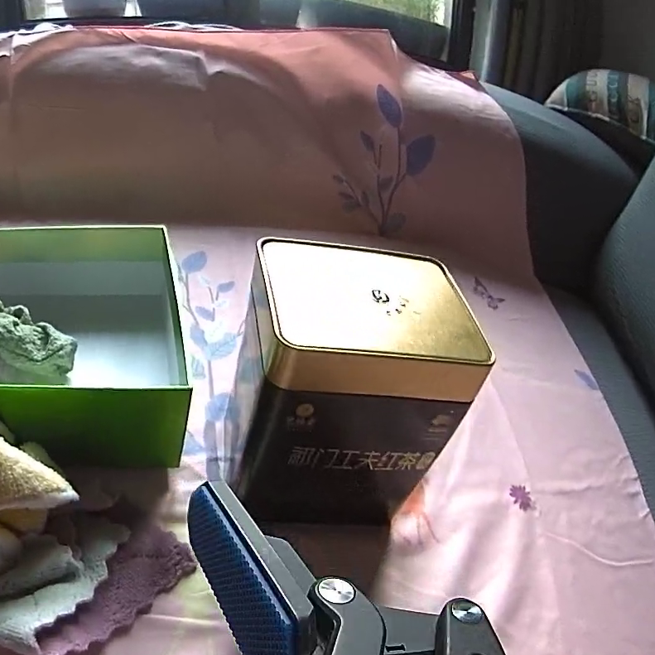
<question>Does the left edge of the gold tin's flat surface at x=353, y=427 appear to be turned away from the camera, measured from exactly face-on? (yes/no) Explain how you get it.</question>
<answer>Normal (right, down, forward): [0.19, 0.62, -0.76]
Result: No.</answer>
